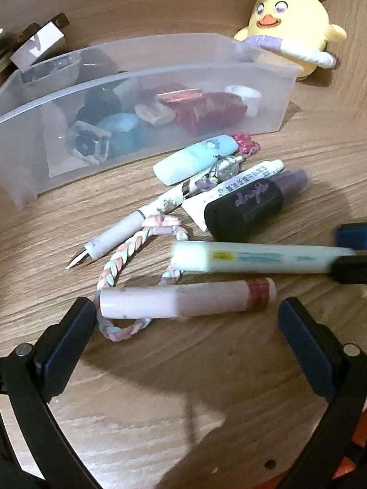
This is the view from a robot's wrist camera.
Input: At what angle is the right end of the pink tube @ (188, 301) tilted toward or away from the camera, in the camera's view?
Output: Away from the camera by 6°
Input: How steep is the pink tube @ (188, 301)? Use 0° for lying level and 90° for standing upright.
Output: 3°
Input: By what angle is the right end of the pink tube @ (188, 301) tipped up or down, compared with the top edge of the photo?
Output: Up by 5°
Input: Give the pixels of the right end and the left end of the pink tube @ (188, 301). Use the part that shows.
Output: (276, 290) and (99, 305)
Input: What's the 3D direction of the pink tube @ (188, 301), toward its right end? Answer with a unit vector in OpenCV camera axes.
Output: x=0.99, y=-0.06, z=0.09
